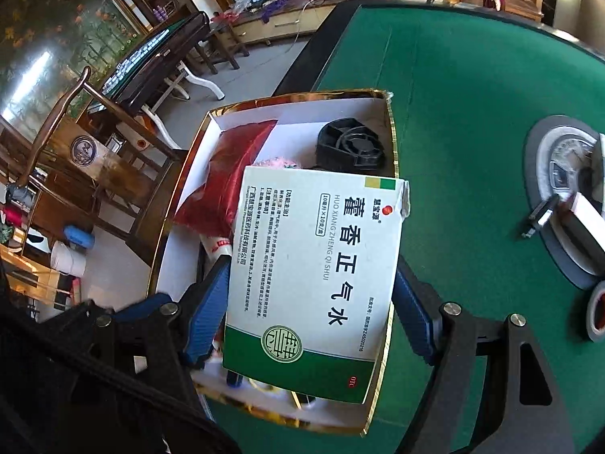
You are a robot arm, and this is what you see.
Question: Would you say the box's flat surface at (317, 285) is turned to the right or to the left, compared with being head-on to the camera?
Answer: left

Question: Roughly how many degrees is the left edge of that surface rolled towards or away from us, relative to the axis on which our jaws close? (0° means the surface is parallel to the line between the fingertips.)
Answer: away by 14 degrees

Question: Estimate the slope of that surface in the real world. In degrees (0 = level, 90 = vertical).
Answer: 16 degrees

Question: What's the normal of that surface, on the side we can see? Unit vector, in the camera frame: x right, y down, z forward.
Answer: [-0.26, -0.07, -0.96]

